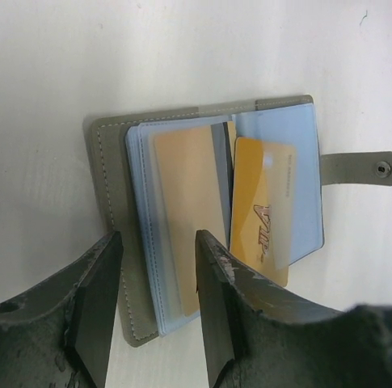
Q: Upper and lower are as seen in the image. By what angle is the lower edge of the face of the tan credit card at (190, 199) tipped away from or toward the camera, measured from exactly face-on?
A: 6° away
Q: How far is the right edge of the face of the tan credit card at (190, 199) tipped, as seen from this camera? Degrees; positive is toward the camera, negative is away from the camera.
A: -40
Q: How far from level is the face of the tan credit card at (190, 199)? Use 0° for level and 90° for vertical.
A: 1°
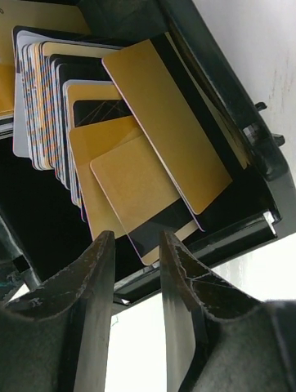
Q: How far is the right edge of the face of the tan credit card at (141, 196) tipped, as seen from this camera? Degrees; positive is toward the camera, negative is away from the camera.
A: -20
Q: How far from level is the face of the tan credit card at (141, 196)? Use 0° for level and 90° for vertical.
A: 34°
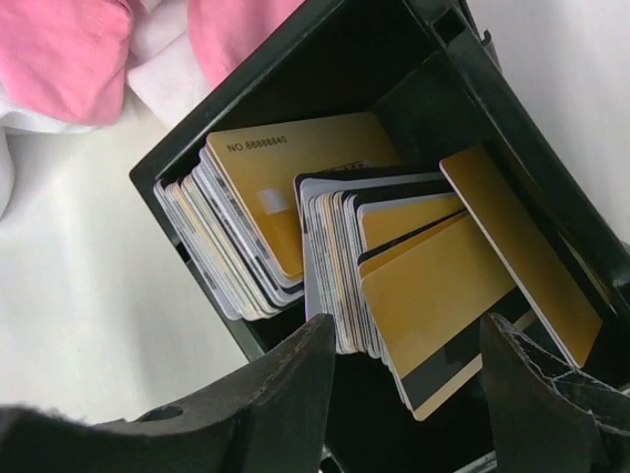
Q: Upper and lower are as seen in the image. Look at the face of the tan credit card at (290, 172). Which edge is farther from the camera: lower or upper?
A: Upper
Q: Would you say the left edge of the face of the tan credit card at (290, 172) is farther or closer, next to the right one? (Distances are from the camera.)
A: Closer
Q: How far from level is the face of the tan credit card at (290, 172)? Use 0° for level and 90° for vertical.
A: 66°
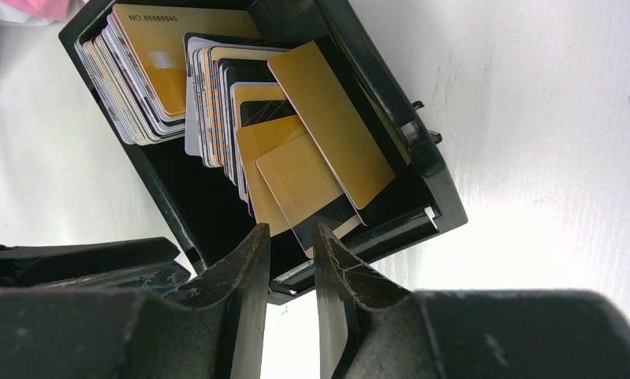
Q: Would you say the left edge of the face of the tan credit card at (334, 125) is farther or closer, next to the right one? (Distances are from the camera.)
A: Closer
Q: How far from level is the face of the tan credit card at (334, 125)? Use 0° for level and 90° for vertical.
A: 47°
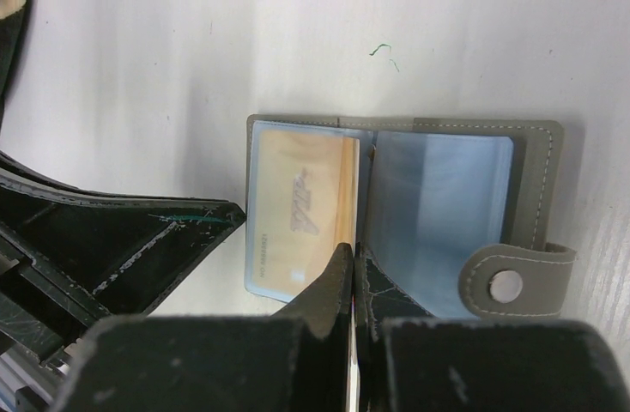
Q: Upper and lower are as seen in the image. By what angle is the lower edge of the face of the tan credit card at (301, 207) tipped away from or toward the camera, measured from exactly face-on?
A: 7° away
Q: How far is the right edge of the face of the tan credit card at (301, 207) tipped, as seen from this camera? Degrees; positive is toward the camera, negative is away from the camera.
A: 31
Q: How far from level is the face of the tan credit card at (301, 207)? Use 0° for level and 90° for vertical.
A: 9°
